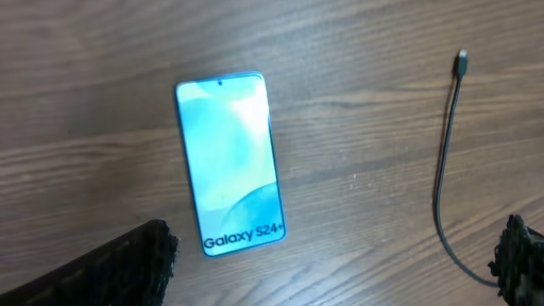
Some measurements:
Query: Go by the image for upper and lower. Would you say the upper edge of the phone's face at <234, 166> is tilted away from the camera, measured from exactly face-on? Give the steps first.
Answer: Normal (right, down, forward): (0.10, 0.15, -0.98)
Result: no
